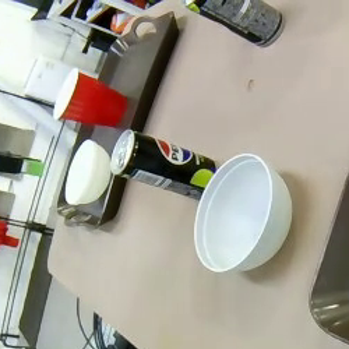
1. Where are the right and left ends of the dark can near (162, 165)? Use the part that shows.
(211, 182) and (113, 149)
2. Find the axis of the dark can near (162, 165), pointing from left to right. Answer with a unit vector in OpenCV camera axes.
x=0.85, y=0.30, z=0.42
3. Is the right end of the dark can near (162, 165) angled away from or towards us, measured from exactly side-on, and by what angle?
away by 24°
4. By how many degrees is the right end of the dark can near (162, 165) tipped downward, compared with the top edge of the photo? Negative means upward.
19
